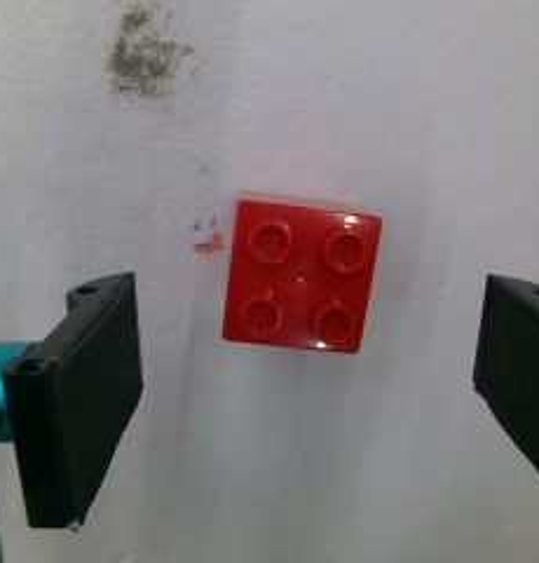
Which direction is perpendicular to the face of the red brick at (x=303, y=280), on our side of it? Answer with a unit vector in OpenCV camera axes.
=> [0.03, 0.20, -0.98]
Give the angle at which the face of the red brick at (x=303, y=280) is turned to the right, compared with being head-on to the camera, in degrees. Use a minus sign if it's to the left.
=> 6
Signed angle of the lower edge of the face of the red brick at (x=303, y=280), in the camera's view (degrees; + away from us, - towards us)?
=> 11
